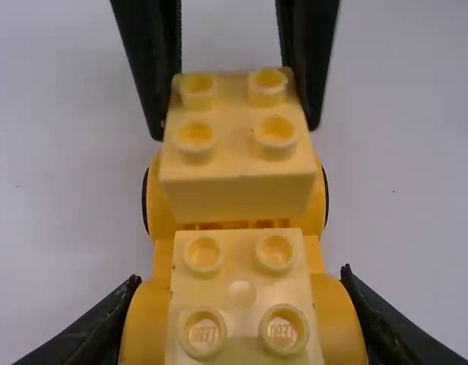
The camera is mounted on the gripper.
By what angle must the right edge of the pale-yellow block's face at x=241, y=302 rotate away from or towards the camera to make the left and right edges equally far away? turn it 3° towards the camera
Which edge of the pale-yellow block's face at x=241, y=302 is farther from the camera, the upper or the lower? upper
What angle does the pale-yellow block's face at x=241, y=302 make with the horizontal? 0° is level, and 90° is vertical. 1°
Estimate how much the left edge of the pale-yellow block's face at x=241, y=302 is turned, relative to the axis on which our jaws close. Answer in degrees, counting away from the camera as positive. -1
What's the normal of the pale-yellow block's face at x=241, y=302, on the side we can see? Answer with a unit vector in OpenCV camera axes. x=0.02, y=-0.56, z=-0.83
